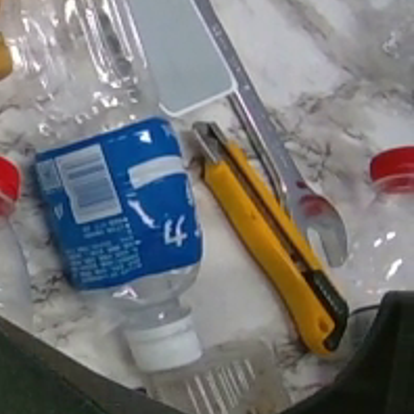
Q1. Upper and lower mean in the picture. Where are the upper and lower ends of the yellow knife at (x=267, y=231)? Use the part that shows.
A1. (x=197, y=123) and (x=343, y=348)

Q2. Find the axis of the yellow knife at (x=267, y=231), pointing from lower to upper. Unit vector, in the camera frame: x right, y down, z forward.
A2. [-0.49, -0.86, -0.16]

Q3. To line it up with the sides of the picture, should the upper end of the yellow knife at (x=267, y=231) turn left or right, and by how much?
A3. turn it 33 degrees right

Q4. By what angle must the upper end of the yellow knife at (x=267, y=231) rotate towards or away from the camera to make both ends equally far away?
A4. turn it 12 degrees away from the camera

